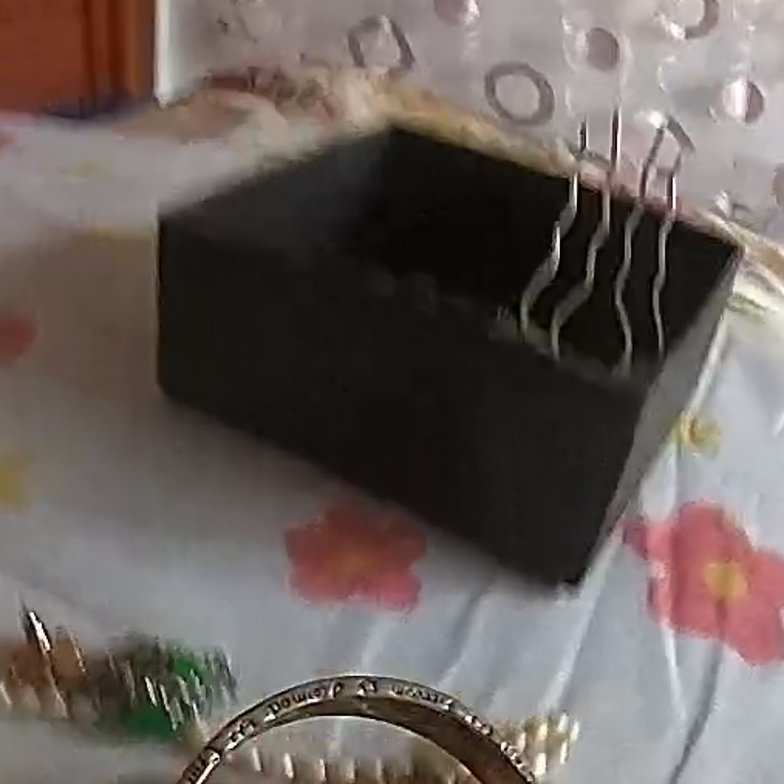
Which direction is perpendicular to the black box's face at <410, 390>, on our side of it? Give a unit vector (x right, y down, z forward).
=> x=-0.48, y=0.41, z=-0.77
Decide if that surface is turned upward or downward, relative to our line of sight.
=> Down
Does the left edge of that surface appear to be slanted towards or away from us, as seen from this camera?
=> Away
